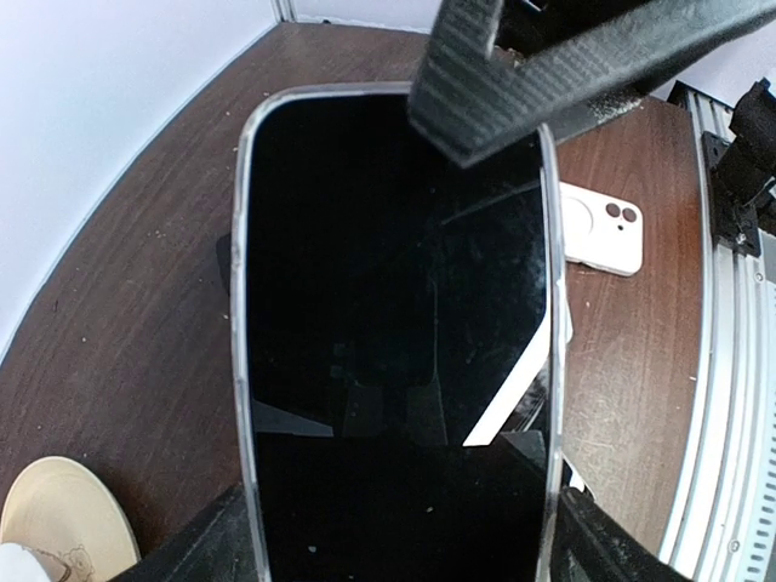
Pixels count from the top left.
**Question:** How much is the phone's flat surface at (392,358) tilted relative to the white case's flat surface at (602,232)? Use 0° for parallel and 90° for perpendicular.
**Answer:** 15 deg

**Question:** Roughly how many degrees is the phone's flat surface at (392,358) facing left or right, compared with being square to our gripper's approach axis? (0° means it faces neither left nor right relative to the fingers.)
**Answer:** 1 deg right

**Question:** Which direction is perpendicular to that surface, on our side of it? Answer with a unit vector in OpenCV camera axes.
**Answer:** [-0.02, -0.06, -1.00]

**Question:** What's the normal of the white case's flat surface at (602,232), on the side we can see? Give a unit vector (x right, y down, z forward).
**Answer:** [-0.10, -0.30, -0.95]

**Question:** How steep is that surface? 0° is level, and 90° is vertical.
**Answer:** 10 deg

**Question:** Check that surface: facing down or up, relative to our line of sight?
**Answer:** up

